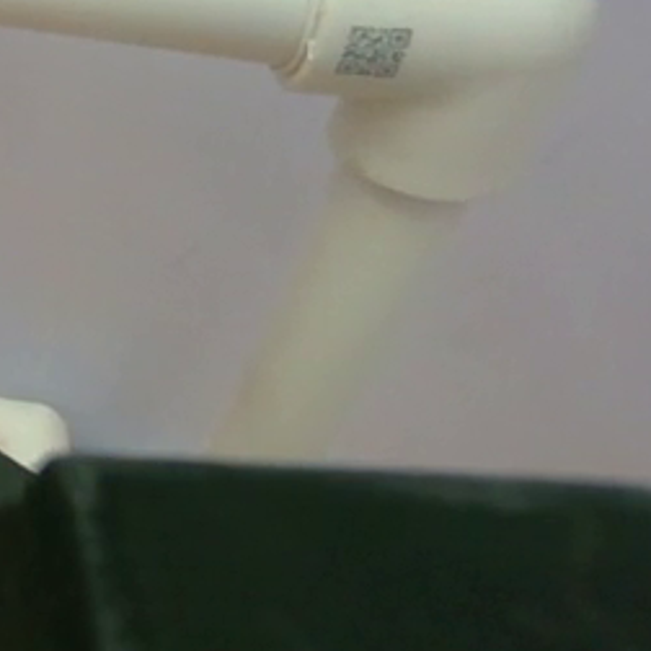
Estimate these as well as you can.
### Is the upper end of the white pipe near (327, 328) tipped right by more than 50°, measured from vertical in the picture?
No.

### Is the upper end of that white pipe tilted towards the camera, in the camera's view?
Yes.

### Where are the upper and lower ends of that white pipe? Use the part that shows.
(405, 182) and (252, 469)

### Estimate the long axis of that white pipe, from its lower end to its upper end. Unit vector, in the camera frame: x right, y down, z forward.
[0.35, -0.72, -0.60]

